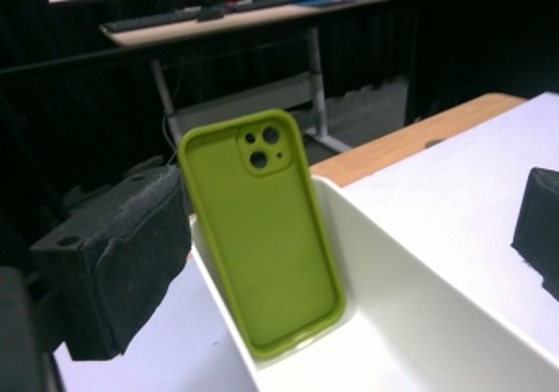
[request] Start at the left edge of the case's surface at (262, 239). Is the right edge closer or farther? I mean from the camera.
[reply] farther
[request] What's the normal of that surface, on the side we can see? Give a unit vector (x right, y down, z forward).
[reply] [0.31, 0.05, -0.95]
